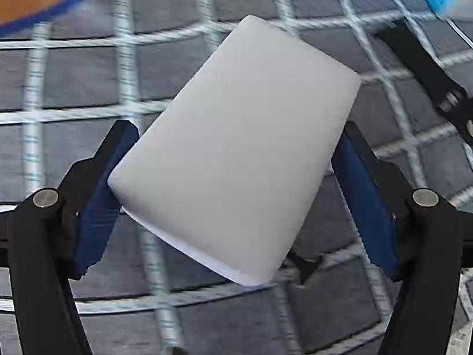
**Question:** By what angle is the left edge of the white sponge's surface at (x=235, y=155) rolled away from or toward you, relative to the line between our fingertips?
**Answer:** 9 degrees toward.

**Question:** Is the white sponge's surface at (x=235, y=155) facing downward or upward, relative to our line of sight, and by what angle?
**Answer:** 21 degrees up.

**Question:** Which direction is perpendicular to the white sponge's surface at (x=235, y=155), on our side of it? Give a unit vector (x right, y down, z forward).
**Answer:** x=0.18, y=-0.30, z=-0.94

